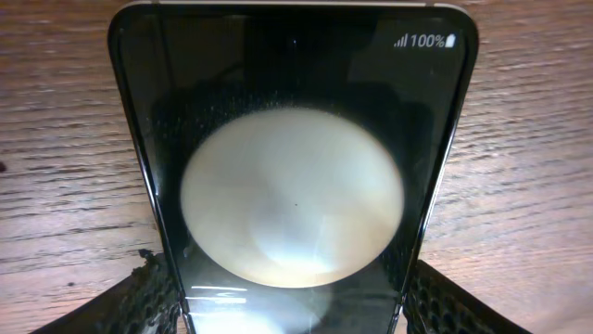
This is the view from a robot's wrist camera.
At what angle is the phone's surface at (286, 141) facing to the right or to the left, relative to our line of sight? 0°
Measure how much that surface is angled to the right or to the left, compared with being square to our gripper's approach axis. 2° to the right
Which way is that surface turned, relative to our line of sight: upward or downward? downward
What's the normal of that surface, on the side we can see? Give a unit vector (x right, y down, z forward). [0.02, 0.41, -0.91]
